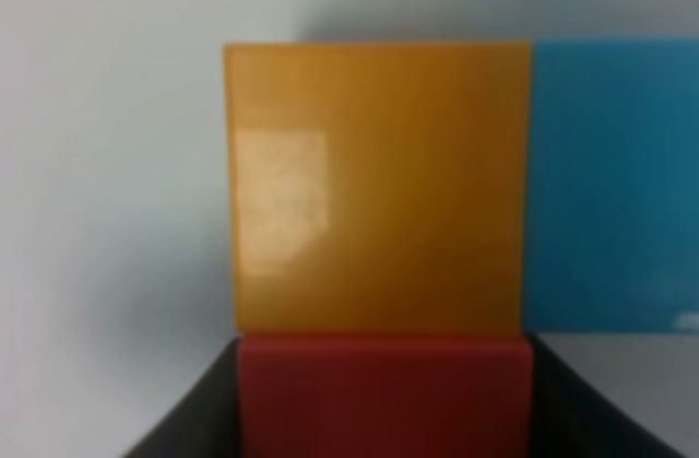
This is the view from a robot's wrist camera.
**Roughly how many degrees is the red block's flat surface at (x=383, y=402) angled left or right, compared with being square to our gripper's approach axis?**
3 degrees left

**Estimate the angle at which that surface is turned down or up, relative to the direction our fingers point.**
12 degrees up

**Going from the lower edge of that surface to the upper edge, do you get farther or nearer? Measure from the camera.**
nearer

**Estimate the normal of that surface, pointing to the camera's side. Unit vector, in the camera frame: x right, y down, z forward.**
[-0.02, 0.24, -0.97]

